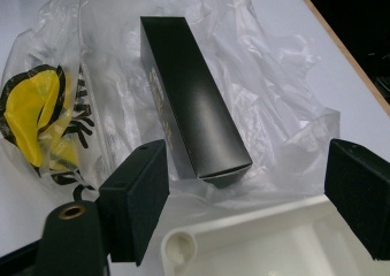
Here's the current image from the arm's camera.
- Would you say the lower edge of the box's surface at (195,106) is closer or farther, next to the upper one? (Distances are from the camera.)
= closer
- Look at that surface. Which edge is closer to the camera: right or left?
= left
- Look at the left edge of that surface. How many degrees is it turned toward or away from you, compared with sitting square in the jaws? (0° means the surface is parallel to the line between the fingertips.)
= 16° toward
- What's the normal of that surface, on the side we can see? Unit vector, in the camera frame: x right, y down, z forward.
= [0.18, -0.50, -0.85]
